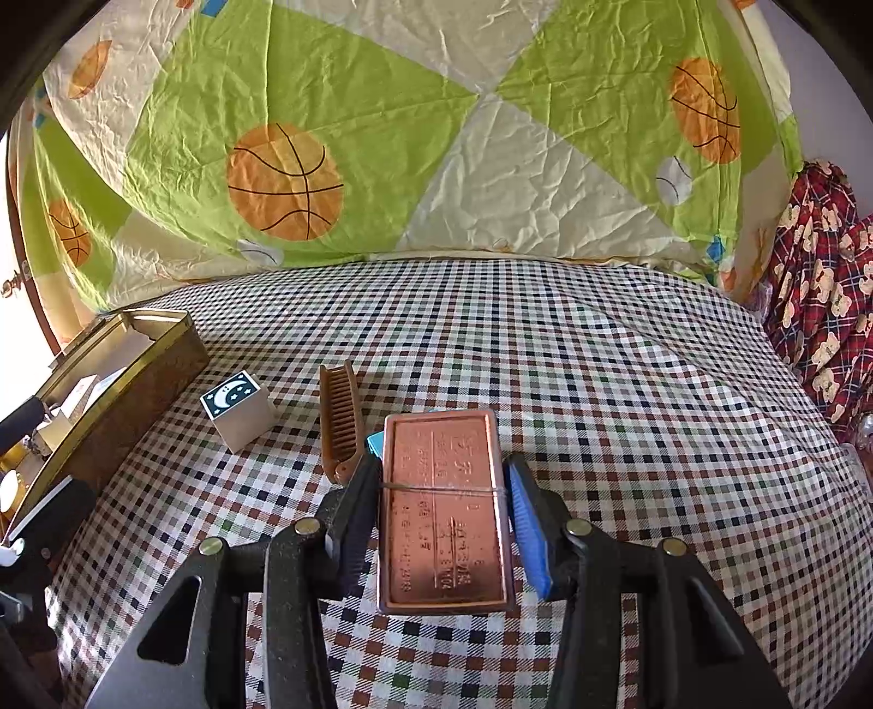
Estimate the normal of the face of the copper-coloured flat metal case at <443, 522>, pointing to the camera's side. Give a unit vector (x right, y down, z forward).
[-0.08, -0.69, -0.72]

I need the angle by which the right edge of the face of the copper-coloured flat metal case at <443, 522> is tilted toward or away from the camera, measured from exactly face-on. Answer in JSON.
{"direction": "toward", "degrees": 4}

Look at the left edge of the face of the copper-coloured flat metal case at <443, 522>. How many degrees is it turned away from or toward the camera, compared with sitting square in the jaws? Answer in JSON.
{"direction": "away", "degrees": 4}

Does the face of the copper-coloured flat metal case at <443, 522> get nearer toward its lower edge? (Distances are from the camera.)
yes

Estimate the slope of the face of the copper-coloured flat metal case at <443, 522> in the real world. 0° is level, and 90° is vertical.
10 deg

